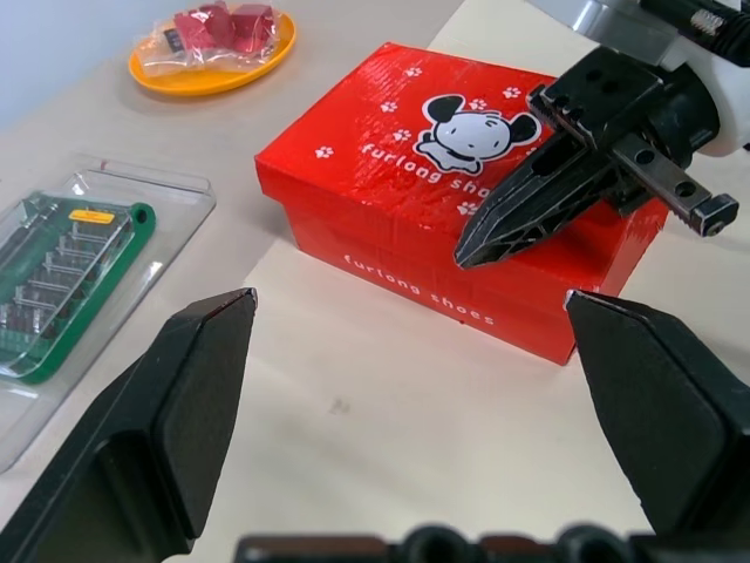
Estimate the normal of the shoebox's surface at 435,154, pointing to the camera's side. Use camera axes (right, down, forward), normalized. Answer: [-0.15, -0.59, -0.79]
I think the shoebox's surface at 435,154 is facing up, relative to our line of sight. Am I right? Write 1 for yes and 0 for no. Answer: 1
